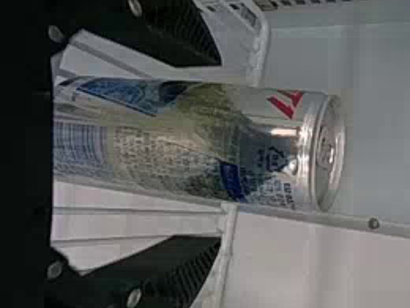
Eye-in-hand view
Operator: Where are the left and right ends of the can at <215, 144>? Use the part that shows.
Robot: <49, 124> and <343, 160>
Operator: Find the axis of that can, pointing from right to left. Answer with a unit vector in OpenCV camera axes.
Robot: x=-0.85, y=-0.12, z=0.52
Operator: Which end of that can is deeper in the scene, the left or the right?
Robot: the left end
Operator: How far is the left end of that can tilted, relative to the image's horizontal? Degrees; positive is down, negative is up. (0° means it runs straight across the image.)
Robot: -7
